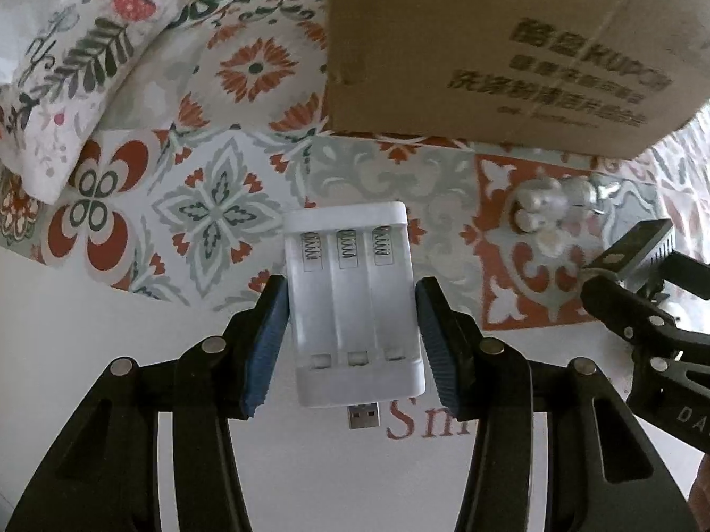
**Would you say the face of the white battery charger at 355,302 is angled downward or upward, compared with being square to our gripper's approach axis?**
Upward

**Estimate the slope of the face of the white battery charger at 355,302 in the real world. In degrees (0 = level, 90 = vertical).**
4 degrees

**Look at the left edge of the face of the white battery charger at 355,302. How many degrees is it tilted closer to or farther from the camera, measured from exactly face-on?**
Closer to the camera by 5 degrees

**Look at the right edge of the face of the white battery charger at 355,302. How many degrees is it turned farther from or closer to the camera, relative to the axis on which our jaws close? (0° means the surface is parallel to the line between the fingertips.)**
Farther from the camera by 3 degrees

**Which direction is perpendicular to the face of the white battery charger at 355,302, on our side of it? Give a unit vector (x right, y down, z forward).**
(0.08, -0.10, -0.99)

